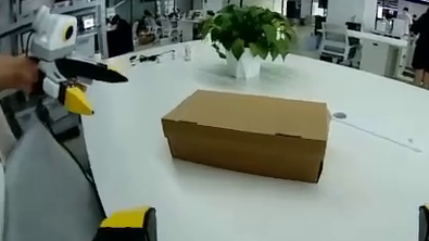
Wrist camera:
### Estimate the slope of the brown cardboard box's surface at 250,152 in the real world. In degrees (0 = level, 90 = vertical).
88°

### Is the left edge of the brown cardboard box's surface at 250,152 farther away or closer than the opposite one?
farther away

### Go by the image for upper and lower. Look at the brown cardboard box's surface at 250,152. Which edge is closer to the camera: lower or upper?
the upper edge

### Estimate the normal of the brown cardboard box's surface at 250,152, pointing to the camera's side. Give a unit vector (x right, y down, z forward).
x=-0.41, y=0.48, z=-0.78

